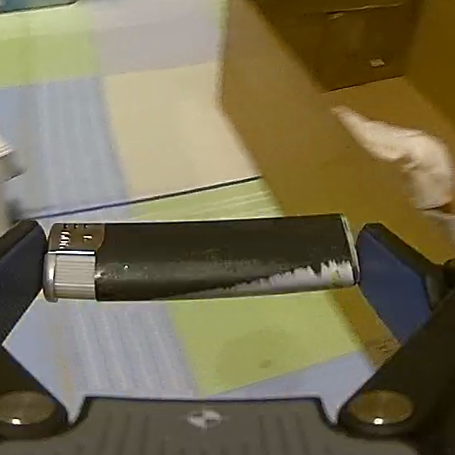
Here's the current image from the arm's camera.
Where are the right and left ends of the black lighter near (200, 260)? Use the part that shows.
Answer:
(358, 249) and (42, 264)
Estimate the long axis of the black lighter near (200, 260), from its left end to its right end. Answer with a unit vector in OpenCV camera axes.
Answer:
[1.00, -0.05, 0.05]
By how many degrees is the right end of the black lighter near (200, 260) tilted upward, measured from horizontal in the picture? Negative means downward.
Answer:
3
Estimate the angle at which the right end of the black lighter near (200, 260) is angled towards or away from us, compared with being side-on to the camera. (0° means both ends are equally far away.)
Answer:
0 degrees
